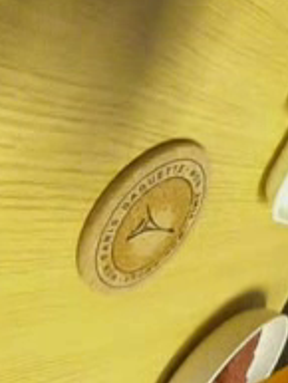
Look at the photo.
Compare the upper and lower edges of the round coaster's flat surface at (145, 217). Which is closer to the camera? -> Upper.
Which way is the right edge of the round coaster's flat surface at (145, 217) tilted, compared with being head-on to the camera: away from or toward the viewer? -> Away.
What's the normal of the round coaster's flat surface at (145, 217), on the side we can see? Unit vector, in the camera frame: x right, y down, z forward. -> x=0.70, y=0.47, z=-0.54
